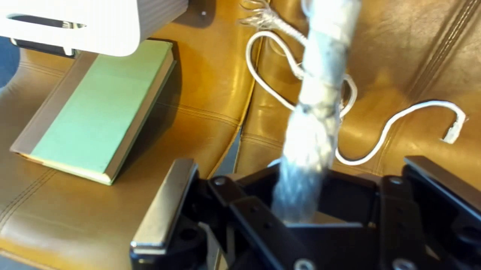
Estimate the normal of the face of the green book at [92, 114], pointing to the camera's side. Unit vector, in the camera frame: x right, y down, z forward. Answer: (-0.03, -0.46, -0.89)
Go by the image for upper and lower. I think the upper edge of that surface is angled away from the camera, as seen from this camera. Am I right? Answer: yes
